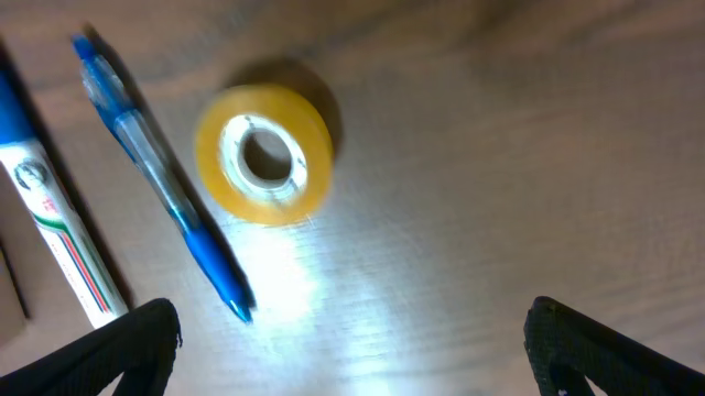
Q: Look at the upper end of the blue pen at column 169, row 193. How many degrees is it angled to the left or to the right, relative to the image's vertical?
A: 32 degrees left.
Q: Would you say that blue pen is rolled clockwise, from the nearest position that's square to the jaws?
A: No.
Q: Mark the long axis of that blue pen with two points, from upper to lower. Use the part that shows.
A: column 72, row 37 and column 250, row 321
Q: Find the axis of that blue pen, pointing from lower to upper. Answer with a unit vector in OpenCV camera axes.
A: [-0.39, -0.87, -0.31]
